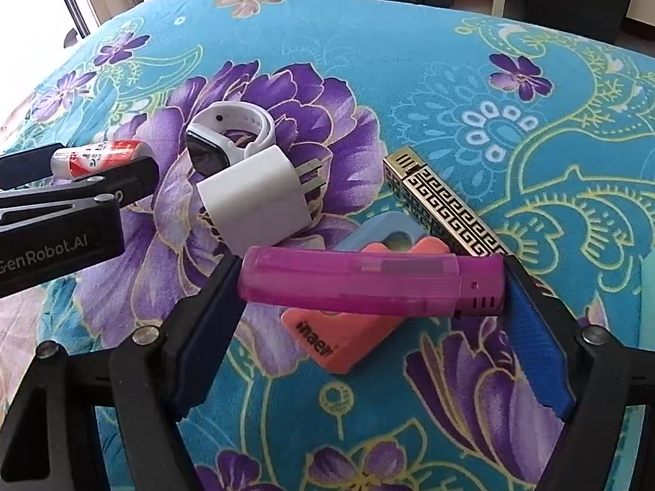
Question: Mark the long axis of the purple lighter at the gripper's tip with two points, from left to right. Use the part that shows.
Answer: (239,274) and (504,285)

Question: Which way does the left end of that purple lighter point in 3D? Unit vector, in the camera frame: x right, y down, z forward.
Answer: (-0.97, -0.04, 0.24)

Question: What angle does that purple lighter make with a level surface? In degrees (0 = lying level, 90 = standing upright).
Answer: 3°

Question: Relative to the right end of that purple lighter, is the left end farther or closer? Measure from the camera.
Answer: farther

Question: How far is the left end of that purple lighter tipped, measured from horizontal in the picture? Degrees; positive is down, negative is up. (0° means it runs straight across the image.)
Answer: -3

